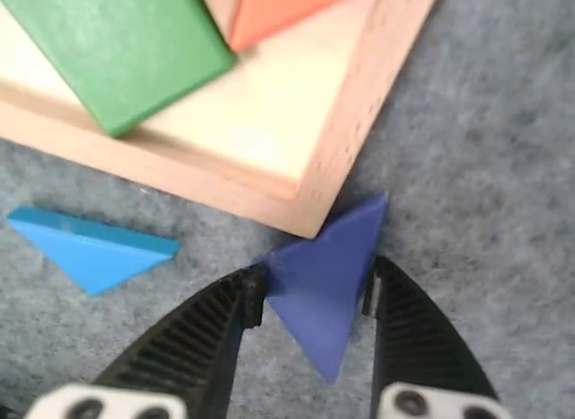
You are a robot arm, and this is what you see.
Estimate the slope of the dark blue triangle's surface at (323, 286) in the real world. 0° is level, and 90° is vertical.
6 degrees
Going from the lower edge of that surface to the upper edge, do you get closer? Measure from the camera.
Yes
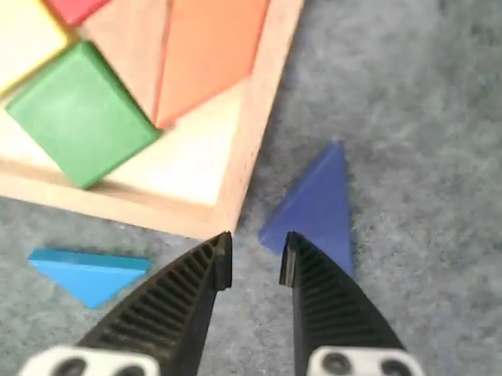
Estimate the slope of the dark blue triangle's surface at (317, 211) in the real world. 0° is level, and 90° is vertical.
3 degrees
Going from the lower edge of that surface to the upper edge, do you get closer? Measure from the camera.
Yes
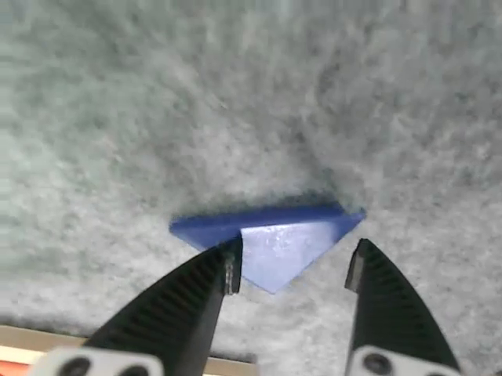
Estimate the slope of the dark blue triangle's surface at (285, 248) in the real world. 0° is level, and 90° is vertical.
1 degree
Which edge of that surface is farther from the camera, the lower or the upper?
Lower
